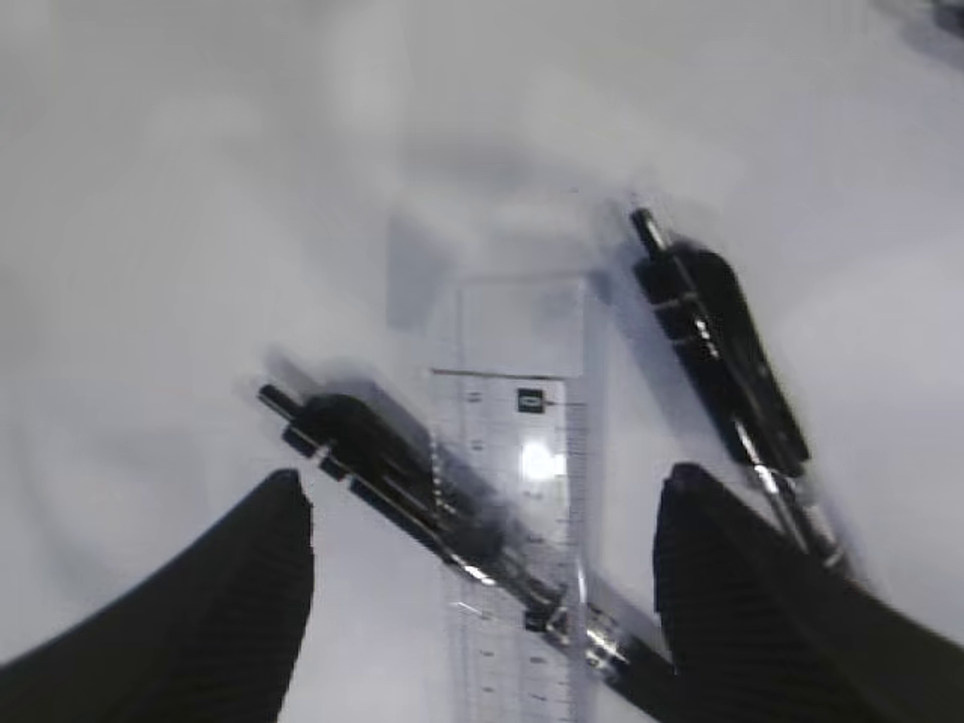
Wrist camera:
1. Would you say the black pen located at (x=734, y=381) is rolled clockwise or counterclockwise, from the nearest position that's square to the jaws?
counterclockwise
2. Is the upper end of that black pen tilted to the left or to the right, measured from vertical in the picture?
to the left
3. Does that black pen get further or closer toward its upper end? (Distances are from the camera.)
closer
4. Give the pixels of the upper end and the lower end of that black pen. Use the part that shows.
(x=648, y=204) and (x=831, y=579)
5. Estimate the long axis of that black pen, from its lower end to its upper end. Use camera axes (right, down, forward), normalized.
x=-0.47, y=-0.85, z=-0.22
